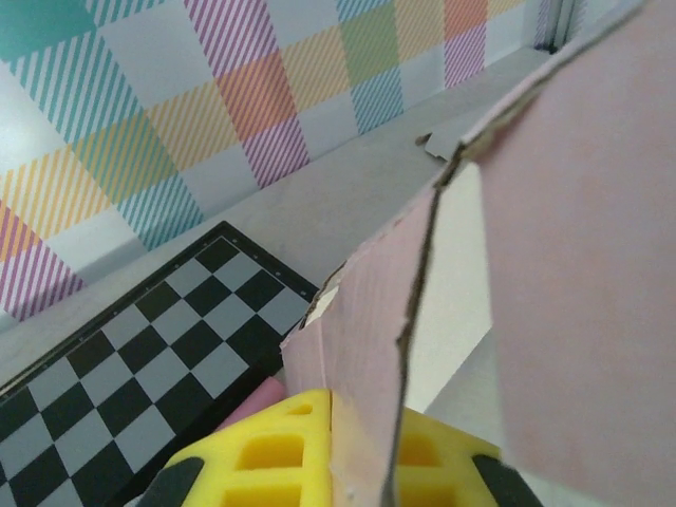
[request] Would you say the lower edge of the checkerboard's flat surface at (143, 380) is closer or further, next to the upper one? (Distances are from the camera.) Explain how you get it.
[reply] Normal (right, down, forward): (-0.16, -0.65, -0.74)
Result: closer
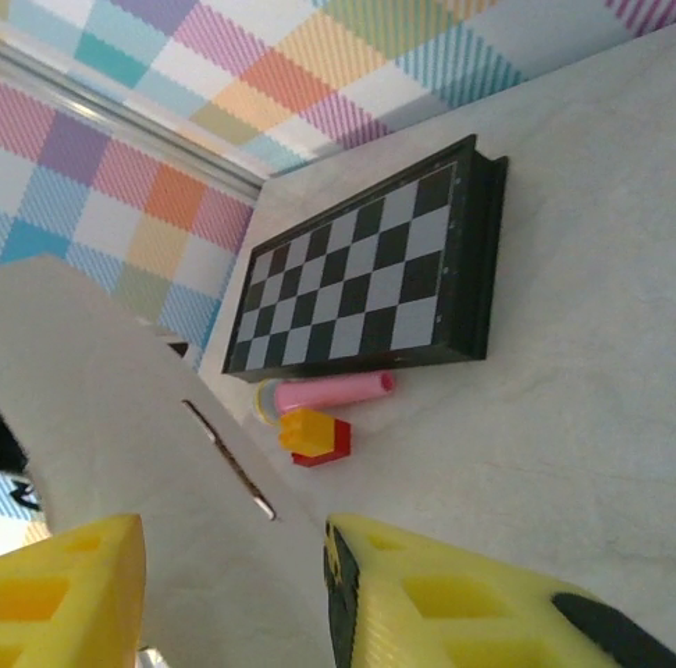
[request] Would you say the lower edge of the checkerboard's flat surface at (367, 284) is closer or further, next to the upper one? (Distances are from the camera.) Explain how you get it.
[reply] Normal (right, down, forward): (-0.75, -0.33, -0.57)
Result: closer
